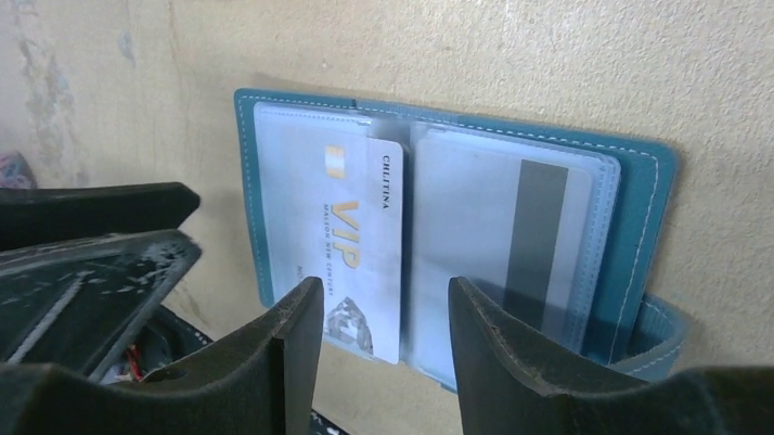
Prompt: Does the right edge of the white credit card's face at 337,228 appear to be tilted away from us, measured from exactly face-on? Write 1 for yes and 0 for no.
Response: 0

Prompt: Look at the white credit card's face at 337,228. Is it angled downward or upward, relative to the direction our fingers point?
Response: upward

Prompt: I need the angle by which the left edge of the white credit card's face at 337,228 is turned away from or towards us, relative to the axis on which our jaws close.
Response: away from us by 37 deg

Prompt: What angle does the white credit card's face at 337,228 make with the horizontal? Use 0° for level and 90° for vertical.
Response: 2 deg

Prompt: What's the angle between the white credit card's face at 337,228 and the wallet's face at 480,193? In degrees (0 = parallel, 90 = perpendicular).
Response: 3 deg

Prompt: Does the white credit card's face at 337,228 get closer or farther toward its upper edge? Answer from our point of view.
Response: closer

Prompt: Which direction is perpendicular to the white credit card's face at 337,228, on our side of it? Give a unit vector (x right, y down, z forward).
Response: x=-0.60, y=0.29, z=-0.74

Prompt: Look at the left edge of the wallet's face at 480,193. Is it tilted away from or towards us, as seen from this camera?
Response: away from us

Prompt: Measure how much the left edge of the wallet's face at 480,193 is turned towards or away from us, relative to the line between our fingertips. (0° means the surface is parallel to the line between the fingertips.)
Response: away from us by 34 deg

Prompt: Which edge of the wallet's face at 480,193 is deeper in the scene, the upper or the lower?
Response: the lower edge

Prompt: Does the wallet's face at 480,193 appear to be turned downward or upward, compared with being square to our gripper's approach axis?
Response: upward

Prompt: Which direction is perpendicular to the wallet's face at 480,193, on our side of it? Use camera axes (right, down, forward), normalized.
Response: x=-0.56, y=0.27, z=-0.78

